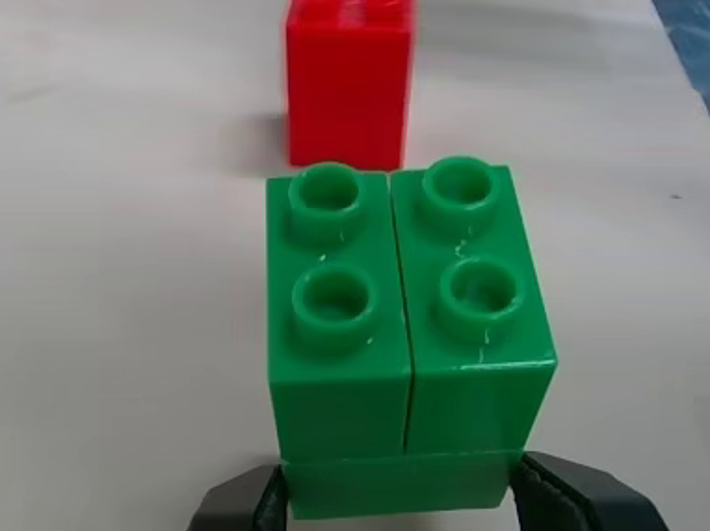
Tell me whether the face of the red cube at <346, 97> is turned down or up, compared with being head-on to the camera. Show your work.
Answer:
Normal (right, down, forward): x=-0.02, y=0.52, z=-0.85
Result: Down
